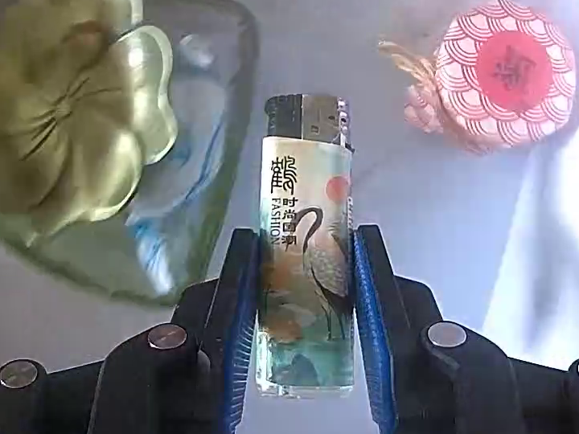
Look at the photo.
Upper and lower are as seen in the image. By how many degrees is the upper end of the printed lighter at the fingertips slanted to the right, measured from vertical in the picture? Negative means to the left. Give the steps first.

Ends: upper <308, 94>; lower <301, 396>
Result: 1

